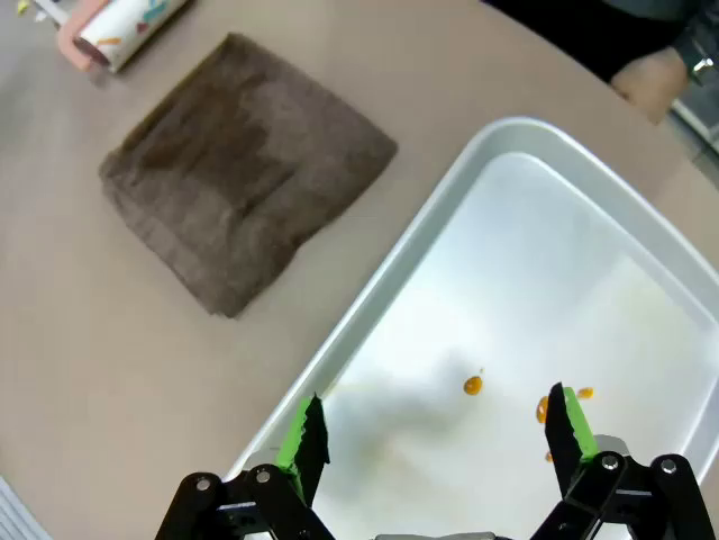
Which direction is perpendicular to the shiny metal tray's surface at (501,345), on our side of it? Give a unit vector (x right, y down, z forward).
[-0.01, -0.18, -0.98]
